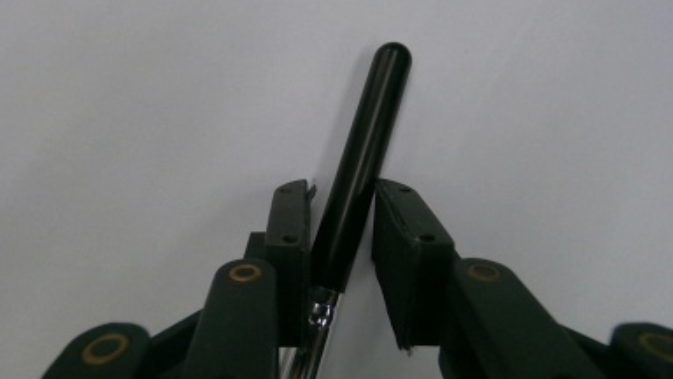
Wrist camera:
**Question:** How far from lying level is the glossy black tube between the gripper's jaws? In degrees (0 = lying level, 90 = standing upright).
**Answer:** 4°

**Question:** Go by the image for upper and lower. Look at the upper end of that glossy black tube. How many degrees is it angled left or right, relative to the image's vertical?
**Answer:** 17° right

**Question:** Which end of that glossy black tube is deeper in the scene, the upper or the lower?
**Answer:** the upper end

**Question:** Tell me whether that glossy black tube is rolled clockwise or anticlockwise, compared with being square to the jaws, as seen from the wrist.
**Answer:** clockwise

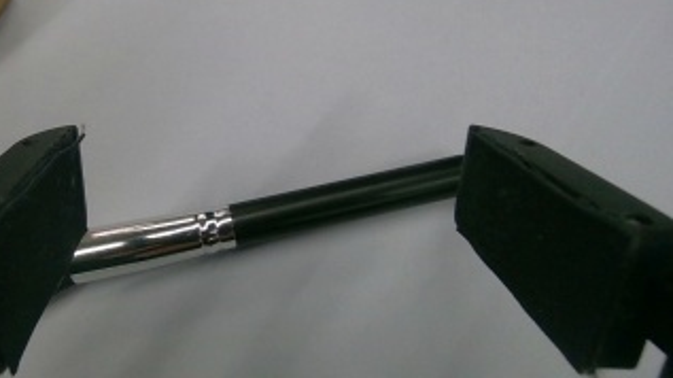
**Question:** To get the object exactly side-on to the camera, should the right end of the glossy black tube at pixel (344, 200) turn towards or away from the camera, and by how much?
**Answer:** turn it 16° towards the camera

